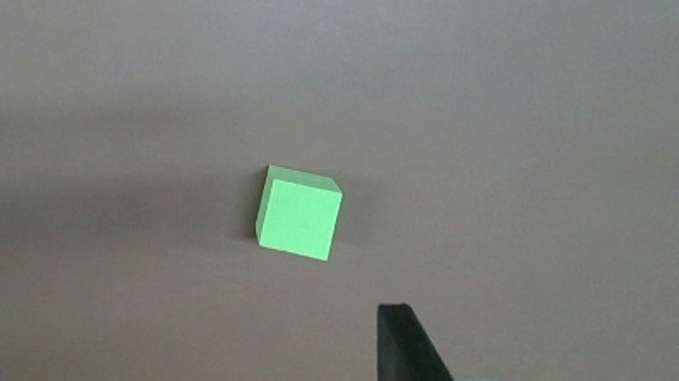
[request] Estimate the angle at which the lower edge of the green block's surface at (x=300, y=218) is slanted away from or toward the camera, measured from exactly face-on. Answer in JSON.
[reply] {"direction": "away", "degrees": 16}
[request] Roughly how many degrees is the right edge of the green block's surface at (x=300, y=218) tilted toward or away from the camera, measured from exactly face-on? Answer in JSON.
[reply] {"direction": "away", "degrees": 6}
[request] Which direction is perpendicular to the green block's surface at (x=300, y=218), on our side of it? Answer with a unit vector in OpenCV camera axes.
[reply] [0.17, 0.23, -0.96]
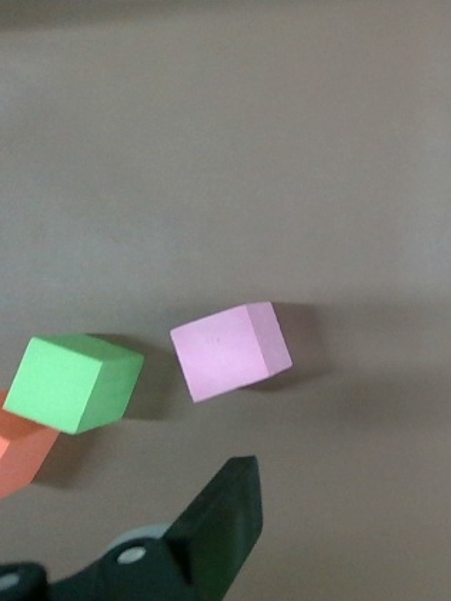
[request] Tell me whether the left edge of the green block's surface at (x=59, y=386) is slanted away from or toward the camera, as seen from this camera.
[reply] Away
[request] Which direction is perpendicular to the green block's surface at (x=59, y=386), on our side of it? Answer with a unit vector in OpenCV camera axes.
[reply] [-0.40, -0.02, -0.91]
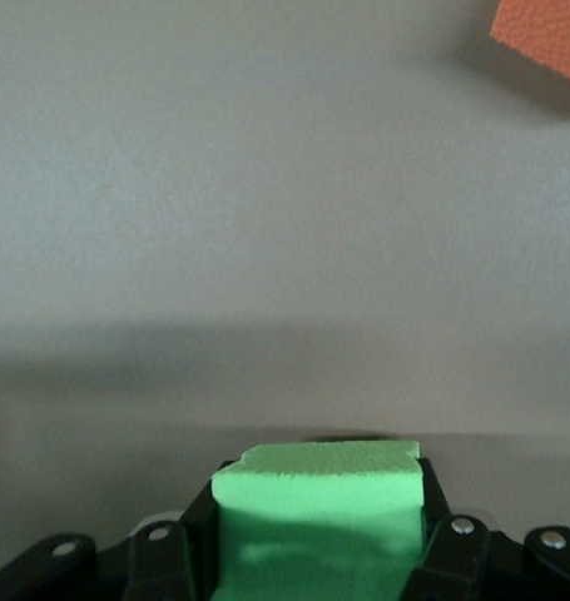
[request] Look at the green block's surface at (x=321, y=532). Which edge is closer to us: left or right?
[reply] Right
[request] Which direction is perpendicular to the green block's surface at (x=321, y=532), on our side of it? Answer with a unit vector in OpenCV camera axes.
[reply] [-0.22, -0.21, -0.95]
